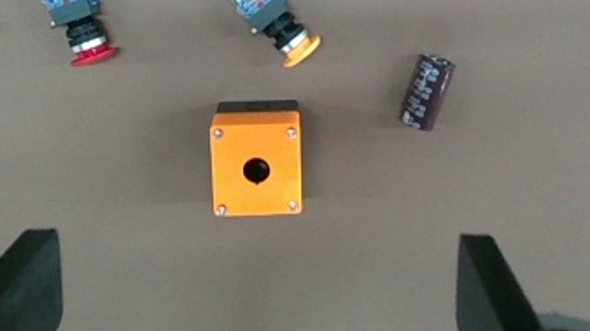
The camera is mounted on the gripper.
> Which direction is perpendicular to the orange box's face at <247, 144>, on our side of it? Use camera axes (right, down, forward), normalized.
x=-0.01, y=0.38, z=-0.92
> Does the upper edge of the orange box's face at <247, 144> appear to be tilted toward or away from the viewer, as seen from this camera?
toward
